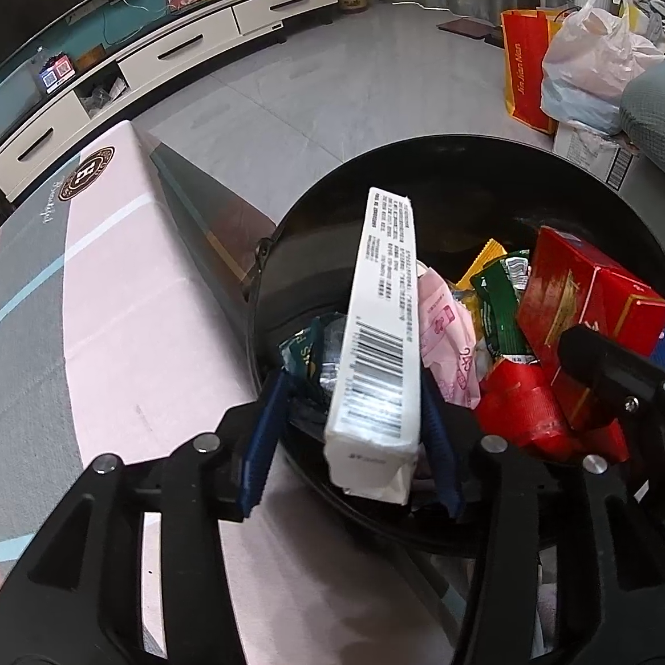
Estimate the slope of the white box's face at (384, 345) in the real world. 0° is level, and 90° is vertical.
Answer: 28°
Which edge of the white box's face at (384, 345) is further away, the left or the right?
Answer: the right edge
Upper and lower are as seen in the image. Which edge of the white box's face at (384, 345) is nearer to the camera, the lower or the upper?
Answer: the lower edge
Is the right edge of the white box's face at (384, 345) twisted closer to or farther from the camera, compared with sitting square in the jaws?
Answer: farther from the camera
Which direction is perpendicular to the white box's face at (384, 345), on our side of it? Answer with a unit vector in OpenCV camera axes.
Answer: x=0.23, y=-0.61, z=-0.75
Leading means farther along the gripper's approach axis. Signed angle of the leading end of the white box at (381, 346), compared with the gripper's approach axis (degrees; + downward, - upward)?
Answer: -27
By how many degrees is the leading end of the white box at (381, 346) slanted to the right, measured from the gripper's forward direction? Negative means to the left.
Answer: 8
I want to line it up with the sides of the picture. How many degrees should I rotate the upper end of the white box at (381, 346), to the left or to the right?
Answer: turn it to the left by 5°
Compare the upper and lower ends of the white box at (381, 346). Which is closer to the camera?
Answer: the lower end
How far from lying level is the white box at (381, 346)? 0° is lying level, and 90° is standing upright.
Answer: 17°
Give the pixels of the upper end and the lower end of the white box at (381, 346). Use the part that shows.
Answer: (391, 188) and (366, 501)
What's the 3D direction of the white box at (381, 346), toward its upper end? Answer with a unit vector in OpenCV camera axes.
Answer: x=0.15, y=-0.75, z=0.64
